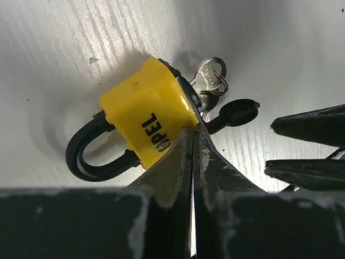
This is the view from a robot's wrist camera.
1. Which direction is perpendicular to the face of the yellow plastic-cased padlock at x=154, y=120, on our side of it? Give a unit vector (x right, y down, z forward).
[0.21, 0.41, -0.89]
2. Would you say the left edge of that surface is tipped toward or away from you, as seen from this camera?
toward me
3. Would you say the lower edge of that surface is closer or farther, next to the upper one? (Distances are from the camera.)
farther
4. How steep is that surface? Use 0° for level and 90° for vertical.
15°
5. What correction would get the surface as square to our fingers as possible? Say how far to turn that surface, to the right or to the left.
turn it to the left by 19°
